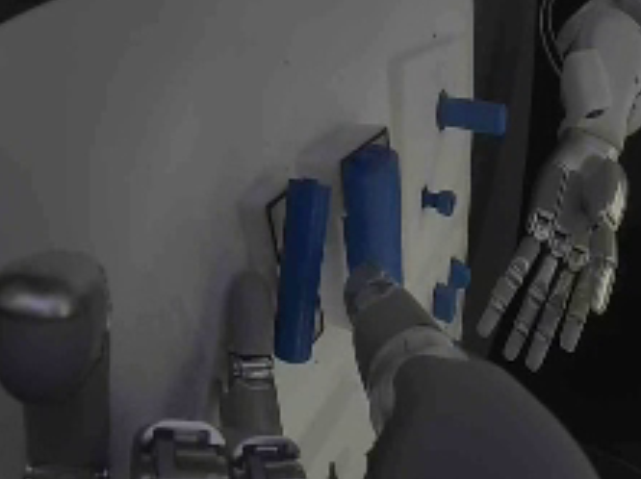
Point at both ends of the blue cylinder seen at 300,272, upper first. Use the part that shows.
310,180 and 290,362
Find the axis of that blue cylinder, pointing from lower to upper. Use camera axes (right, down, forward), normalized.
(0.15, -0.97, -0.20)
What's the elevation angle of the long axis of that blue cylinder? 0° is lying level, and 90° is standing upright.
6°.
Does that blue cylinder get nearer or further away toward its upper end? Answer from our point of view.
Nearer.
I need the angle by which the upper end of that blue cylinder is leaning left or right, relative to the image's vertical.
6° right.
